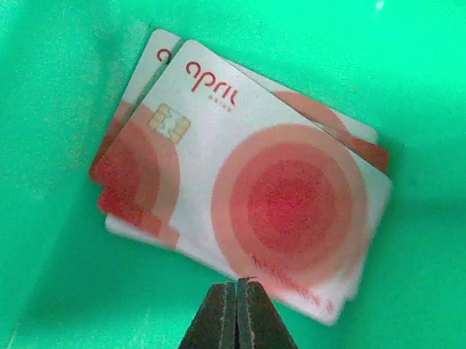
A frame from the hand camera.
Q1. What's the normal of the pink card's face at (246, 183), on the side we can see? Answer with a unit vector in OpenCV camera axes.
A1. [0.20, -0.04, -0.98]

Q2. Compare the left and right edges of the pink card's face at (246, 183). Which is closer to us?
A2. Left

